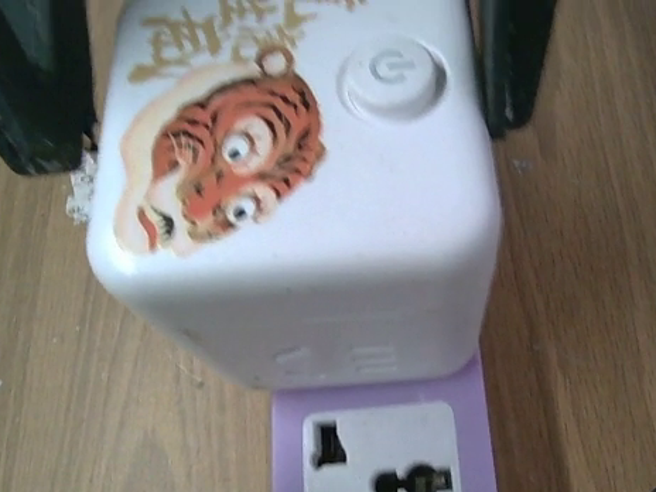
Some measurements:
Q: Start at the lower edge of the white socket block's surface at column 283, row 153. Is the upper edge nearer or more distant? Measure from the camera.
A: More distant
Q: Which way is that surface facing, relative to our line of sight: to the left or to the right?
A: Left
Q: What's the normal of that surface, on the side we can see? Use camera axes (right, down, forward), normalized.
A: [-0.17, -0.45, -0.88]
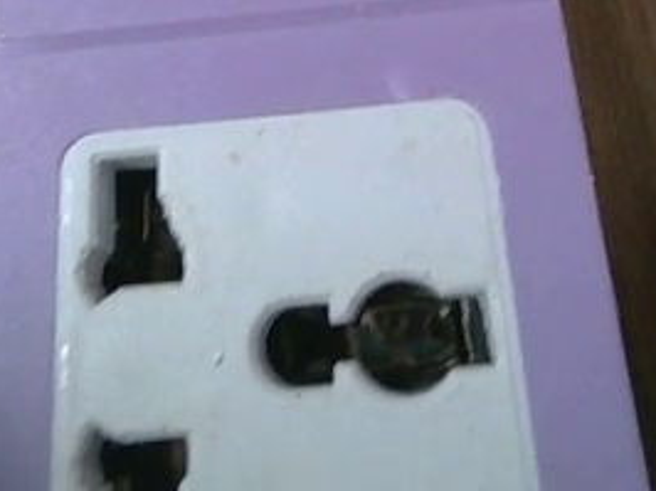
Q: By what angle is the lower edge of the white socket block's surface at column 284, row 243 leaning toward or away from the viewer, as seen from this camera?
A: Toward by 4°
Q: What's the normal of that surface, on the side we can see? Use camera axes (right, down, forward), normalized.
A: [-0.08, -0.07, -0.99]
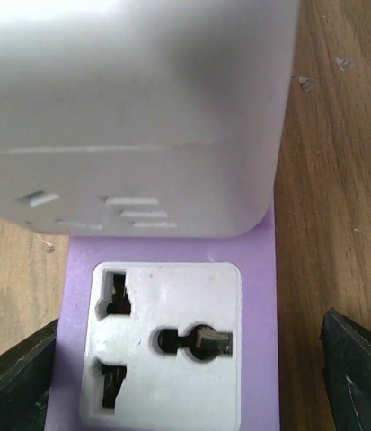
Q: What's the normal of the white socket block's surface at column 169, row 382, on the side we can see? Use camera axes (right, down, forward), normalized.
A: [-0.22, -0.29, -0.93]
